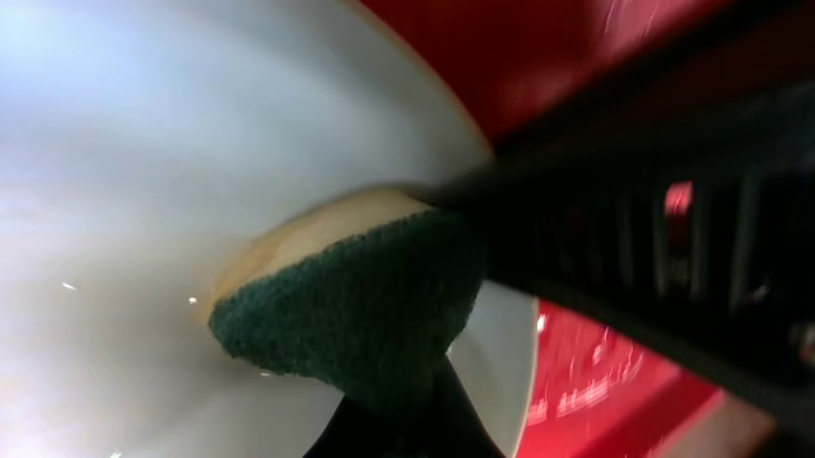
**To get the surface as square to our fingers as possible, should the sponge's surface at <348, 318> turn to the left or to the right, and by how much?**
Turn it left by 3 degrees.

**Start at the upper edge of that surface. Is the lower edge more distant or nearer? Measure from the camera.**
More distant.

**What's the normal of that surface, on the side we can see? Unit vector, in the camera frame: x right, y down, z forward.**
x=0.04, y=0.10, z=-0.99

